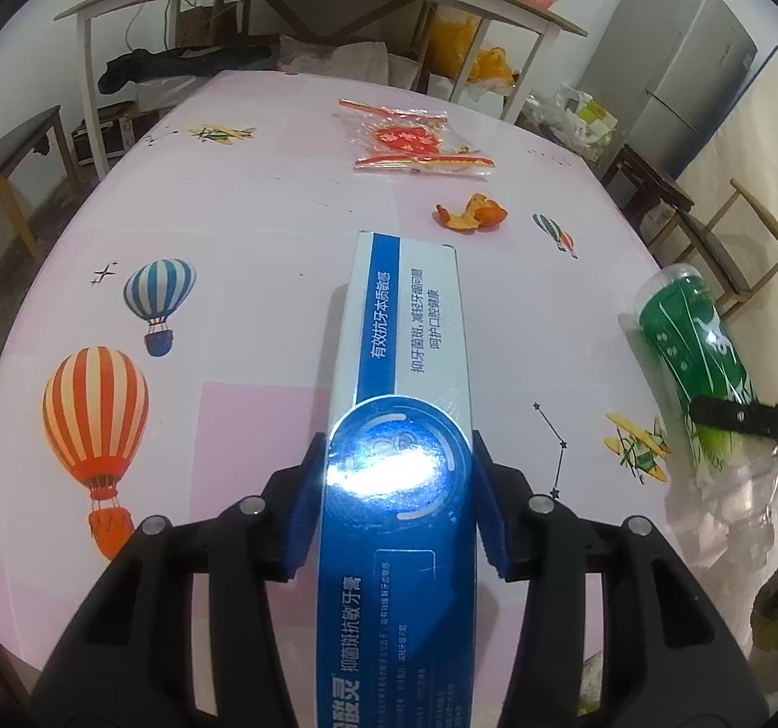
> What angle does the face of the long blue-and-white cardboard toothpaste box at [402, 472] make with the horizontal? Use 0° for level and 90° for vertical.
7 degrees
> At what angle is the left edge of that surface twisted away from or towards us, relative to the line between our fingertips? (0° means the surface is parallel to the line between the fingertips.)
towards us by 6 degrees
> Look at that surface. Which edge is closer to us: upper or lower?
the lower edge
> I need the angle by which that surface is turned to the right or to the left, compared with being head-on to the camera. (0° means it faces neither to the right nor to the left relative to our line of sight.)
to the right by 8 degrees
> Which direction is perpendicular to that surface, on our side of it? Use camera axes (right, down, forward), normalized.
(0.10, -0.50, -0.86)
